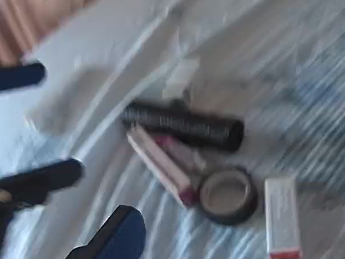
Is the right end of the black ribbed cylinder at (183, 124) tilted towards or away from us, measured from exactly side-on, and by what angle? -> 37 deg towards
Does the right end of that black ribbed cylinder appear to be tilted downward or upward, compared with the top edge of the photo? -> Down
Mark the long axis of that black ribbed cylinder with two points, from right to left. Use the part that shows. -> (243, 141) and (123, 105)
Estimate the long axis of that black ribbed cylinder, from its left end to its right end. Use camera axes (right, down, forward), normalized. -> [0.77, 0.24, -0.60]
